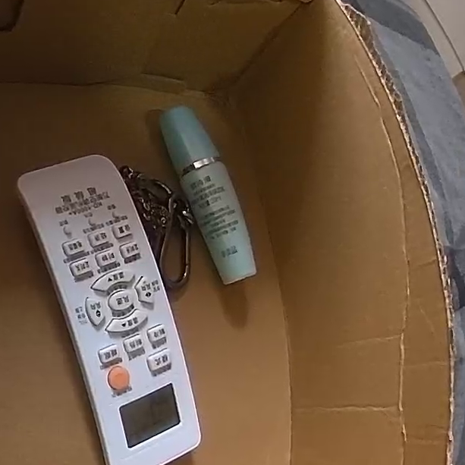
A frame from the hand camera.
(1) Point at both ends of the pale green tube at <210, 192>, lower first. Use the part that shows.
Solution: <241, 280> and <171, 107>
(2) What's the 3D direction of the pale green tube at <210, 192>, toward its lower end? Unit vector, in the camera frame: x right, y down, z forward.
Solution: [0.35, 0.94, -0.06]
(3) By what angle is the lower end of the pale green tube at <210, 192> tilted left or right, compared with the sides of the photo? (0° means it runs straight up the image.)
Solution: Right by 22°
